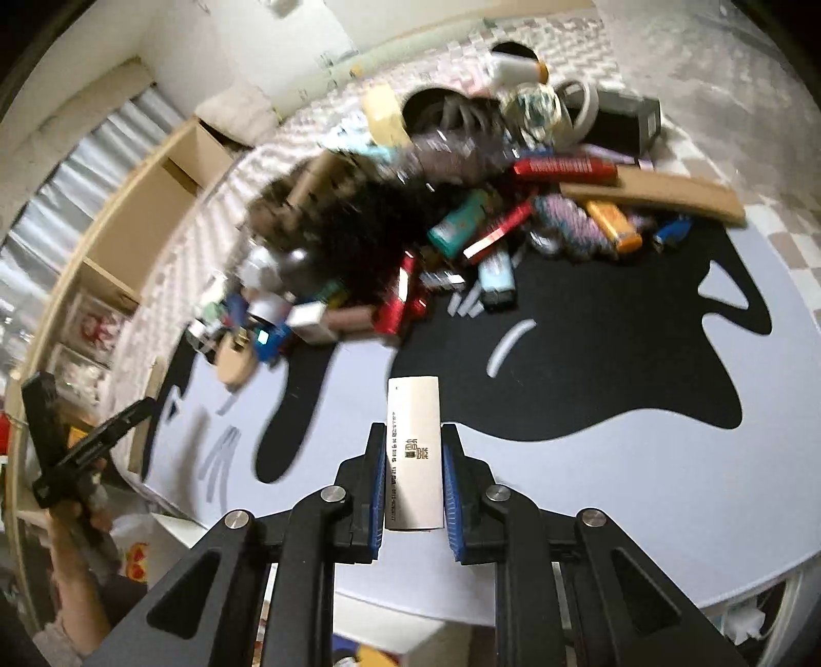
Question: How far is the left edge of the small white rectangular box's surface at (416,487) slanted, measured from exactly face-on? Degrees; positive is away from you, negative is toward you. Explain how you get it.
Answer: Normal (right, down, forward): (-0.02, -0.47, -0.88)
Result: 0

